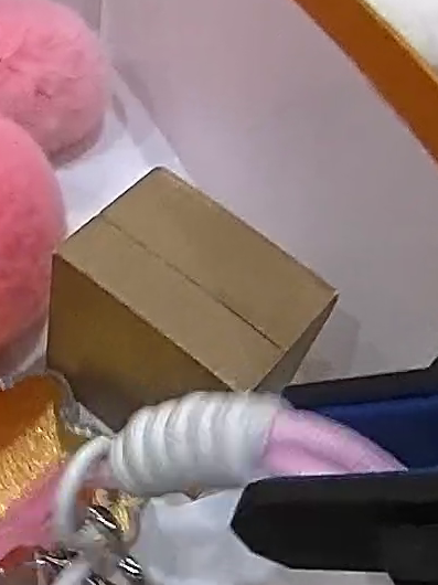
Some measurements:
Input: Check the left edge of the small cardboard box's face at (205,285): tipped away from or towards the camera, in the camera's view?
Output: towards
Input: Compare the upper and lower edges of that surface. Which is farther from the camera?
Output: upper
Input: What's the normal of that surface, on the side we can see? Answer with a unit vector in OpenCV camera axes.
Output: x=0.20, y=-0.58, z=-0.79
